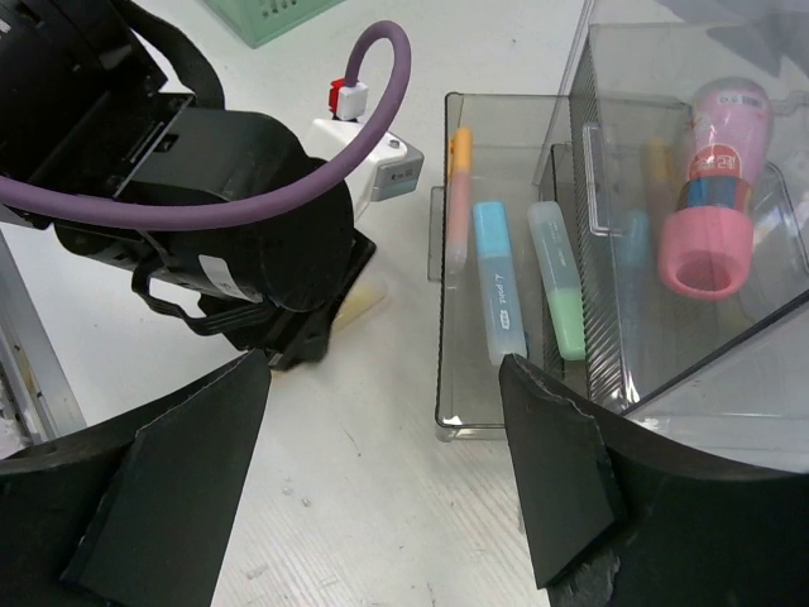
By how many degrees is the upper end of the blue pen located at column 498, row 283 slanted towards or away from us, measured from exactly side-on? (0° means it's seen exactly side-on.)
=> away by 23 degrees
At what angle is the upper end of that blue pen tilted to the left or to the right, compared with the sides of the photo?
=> left by 7 degrees
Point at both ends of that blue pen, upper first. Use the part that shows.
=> column 488, row 201 and column 508, row 365
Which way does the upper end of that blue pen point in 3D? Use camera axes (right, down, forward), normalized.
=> x=-0.04, y=-0.93, z=0.36
